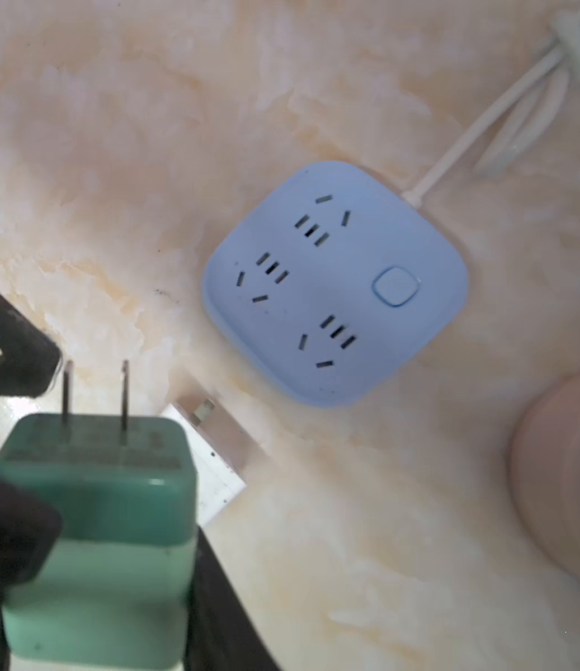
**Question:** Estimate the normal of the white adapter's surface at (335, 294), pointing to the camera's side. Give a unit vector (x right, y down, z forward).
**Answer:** [0.19, -0.10, -0.98]

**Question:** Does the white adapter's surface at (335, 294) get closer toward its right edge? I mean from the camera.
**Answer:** no

